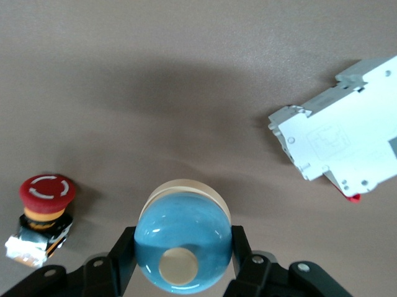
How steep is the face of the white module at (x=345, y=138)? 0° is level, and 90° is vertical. 0°.
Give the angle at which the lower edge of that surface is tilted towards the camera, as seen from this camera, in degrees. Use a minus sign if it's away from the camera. -16
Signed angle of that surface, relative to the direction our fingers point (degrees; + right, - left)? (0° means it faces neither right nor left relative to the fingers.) -6
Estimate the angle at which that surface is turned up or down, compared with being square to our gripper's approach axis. Down by 10°.
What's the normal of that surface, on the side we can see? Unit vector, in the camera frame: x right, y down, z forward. (-0.10, 0.28, -0.95)
